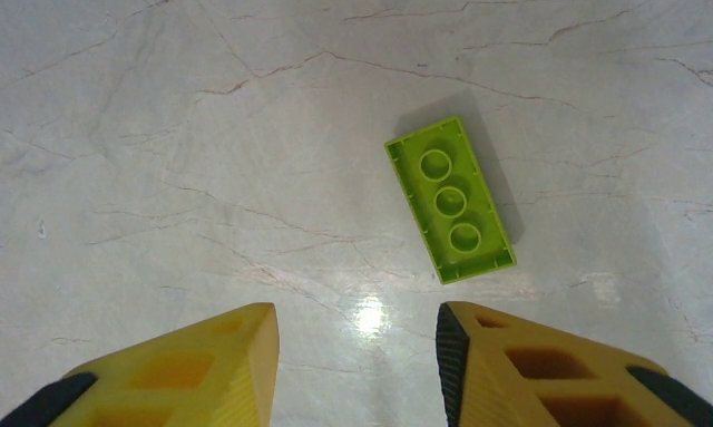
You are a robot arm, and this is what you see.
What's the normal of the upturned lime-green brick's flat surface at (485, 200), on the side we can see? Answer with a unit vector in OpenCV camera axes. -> x=-0.27, y=0.29, z=-0.92
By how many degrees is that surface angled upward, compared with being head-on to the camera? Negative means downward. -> -15
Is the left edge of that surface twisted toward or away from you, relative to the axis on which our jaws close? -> Away
